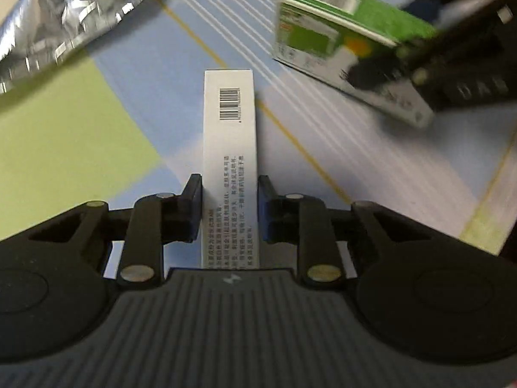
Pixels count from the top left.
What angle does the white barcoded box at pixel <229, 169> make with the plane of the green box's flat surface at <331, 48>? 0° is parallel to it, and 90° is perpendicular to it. 58 deg.
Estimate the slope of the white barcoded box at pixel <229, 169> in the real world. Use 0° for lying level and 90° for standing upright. 1 deg.
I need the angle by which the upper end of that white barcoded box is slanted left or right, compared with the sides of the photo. 1 deg right.
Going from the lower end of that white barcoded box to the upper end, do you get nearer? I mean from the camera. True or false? False.
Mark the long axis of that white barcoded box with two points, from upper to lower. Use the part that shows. <230, 69> and <228, 268>
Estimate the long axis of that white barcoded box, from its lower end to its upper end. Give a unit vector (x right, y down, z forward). x=-0.01, y=-0.99, z=0.12
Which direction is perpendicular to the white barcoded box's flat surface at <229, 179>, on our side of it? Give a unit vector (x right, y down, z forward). x=0.07, y=-0.12, z=-0.99
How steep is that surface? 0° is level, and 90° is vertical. 1 deg.
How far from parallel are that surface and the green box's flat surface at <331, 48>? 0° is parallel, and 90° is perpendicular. 84 deg.
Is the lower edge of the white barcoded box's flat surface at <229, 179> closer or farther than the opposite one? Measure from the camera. Closer.
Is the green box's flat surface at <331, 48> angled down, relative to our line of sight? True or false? True.
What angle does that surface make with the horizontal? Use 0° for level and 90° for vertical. 84 deg.
